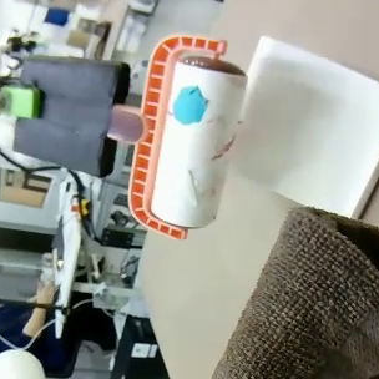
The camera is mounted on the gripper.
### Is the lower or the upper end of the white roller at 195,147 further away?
lower

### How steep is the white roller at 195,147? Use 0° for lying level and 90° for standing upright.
8°

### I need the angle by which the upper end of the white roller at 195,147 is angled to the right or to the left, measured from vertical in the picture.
right by 12°

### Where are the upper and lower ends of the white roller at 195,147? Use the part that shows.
213,69 and 178,226

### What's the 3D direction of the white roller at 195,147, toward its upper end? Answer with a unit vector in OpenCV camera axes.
(0.20, -0.92, -0.34)

